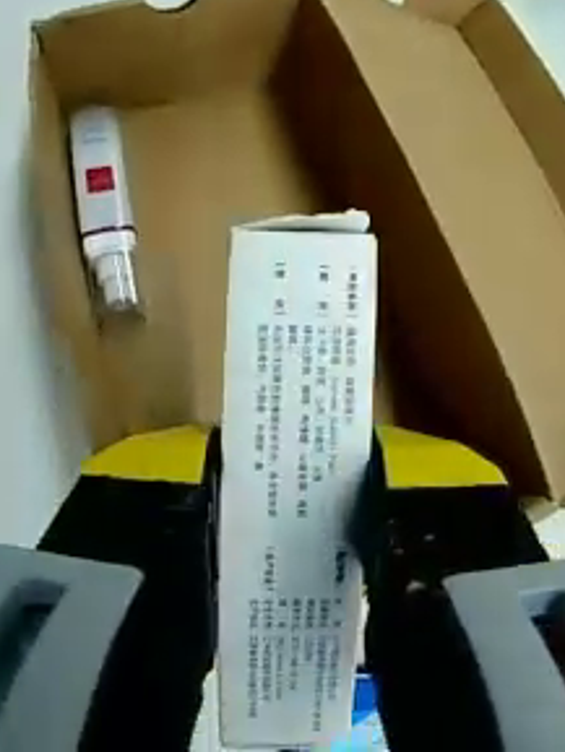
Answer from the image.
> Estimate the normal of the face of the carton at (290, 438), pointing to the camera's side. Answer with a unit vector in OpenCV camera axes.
[0.03, 0.07, -1.00]
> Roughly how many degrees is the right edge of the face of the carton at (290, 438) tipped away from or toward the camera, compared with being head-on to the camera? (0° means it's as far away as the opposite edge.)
Away by 3 deg
